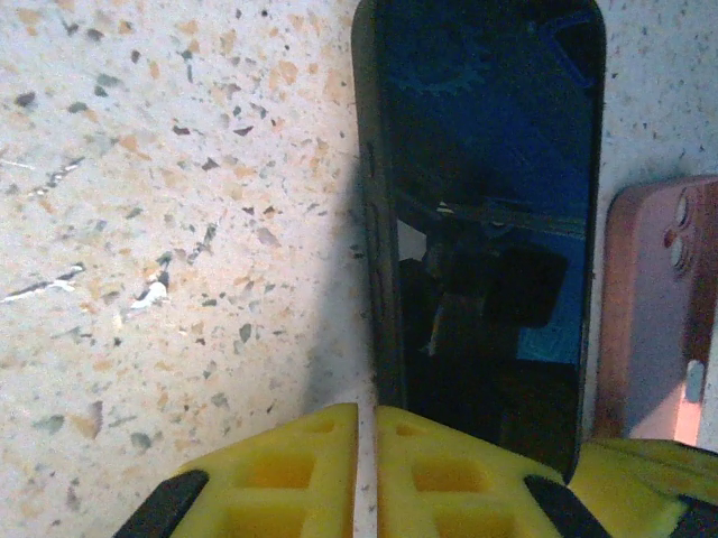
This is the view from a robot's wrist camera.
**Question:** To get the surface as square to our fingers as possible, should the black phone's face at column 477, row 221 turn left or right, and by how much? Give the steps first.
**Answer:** Normal (right, down, forward): [0.48, 0.17, -0.86]
Fingers: [0.02, -0.46, 0.89]
Result: turn it left by 31°

